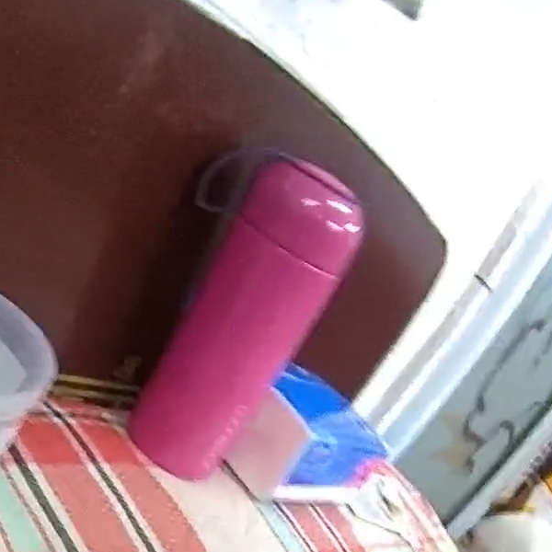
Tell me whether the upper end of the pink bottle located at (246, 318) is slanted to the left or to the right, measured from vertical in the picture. Right.
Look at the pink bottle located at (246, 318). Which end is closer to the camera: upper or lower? Upper.
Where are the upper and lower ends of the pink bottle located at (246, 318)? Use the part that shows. (324, 171) and (158, 465)
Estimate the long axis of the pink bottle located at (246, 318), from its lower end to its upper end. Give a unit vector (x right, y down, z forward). (0.50, -0.84, -0.22)
